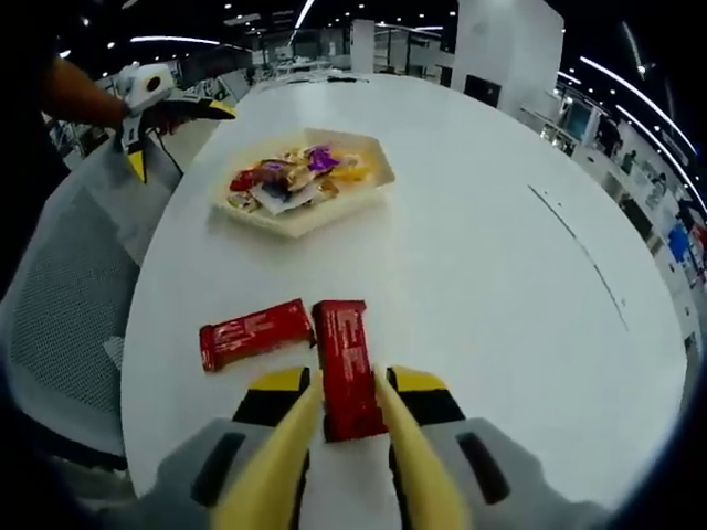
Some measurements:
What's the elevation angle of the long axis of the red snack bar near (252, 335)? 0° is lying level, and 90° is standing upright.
2°.
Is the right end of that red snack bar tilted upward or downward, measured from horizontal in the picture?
Up.
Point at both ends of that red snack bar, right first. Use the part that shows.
(307, 317) and (197, 351)
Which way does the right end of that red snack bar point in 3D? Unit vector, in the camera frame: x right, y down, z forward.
(0.92, -0.31, 0.22)
